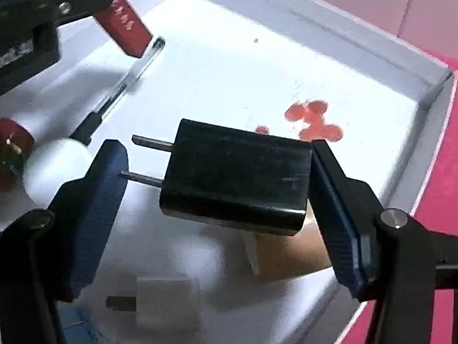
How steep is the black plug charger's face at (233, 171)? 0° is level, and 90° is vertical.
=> 9 degrees
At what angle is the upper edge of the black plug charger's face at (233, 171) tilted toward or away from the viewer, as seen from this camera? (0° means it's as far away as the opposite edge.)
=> 19 degrees away
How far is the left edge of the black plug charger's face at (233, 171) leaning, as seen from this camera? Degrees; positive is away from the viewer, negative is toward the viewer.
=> -3
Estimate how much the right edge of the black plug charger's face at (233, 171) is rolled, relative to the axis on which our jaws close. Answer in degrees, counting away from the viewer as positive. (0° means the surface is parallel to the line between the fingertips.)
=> 0
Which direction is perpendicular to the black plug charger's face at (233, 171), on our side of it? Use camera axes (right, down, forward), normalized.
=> (0.04, -0.33, -0.94)
